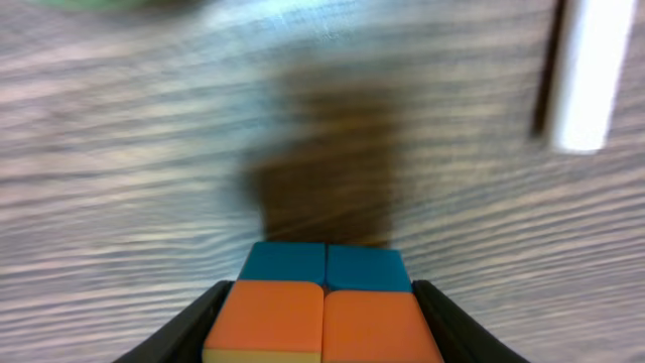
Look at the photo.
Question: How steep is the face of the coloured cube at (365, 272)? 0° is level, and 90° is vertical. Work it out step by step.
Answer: Normal (right, down, forward): (0.04, -0.94, -0.33)
Up: (0.00, 0.33, -0.95)
Result: 90 degrees.

